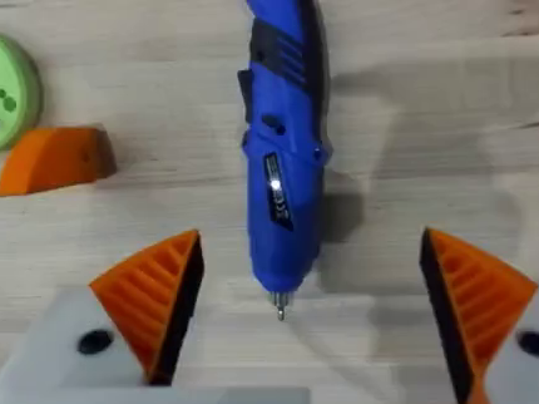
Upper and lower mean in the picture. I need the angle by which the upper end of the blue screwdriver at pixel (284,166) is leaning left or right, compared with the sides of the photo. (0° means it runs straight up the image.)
left by 1 deg
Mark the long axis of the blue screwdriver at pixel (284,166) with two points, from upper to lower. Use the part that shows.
(281,0) and (286,320)
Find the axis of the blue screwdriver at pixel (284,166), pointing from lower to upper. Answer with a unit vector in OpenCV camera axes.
x=-0.02, y=-1.00, z=-0.09
